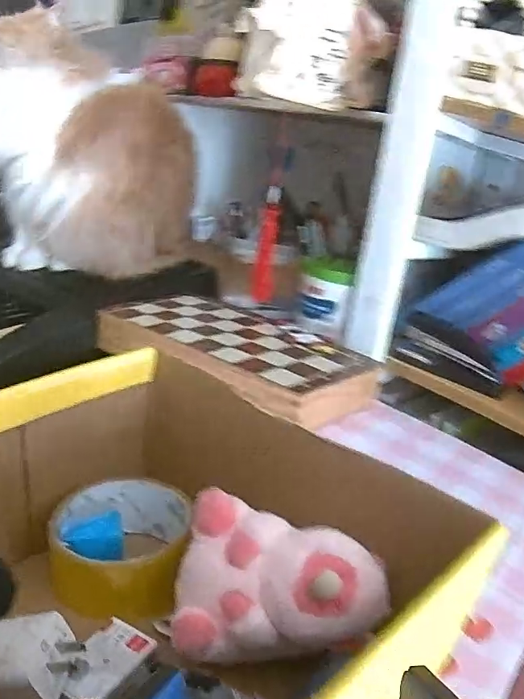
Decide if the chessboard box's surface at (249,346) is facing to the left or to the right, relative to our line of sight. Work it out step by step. Normal (right, down, forward): x=0.12, y=-0.93, z=-0.36
Result: Right.
